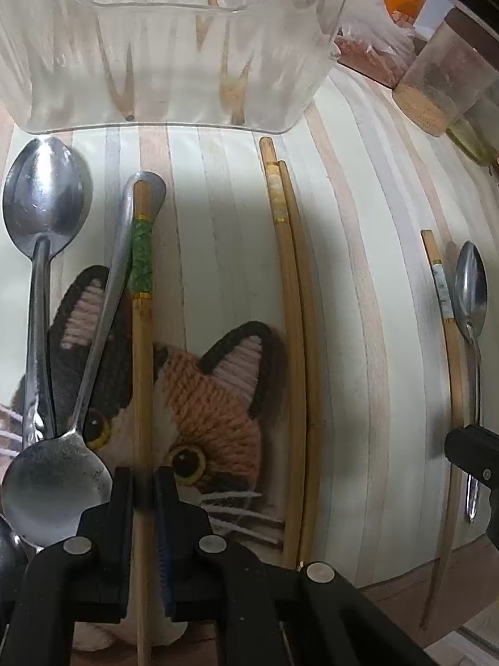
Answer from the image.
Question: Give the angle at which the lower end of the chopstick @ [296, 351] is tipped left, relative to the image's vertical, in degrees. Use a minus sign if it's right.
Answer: -3

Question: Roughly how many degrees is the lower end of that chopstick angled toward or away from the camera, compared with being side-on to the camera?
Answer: Toward by 10°.

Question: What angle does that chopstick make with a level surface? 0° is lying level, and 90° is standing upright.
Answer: 2°.

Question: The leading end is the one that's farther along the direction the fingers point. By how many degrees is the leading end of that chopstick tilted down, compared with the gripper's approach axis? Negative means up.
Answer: -73

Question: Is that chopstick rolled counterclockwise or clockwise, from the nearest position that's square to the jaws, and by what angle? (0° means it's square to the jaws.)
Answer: Counterclockwise by 1°.

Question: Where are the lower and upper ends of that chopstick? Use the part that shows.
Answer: [286, 568] and [264, 137]

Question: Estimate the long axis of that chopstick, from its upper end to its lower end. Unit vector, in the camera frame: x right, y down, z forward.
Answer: [0.04, 0.98, -0.18]

